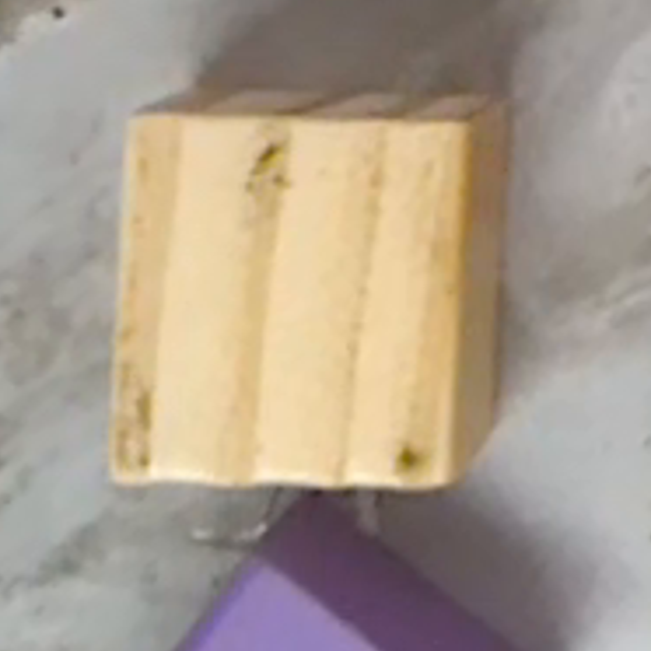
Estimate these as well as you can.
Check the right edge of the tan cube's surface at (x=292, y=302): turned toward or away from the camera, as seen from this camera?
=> Toward
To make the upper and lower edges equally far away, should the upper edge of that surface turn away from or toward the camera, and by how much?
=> Turn it away from the camera by 14°
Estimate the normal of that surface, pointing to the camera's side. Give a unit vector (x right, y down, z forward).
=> (-0.31, 0.23, -0.92)
